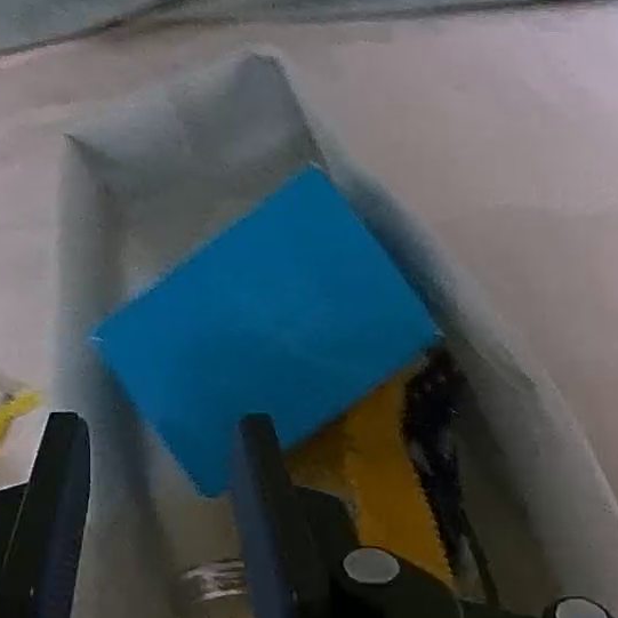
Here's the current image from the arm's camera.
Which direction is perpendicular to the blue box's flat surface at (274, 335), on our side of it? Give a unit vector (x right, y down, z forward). x=-0.14, y=-0.06, z=-0.99
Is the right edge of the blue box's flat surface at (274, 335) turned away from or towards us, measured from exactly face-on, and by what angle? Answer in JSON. {"direction": "towards", "degrees": 11}
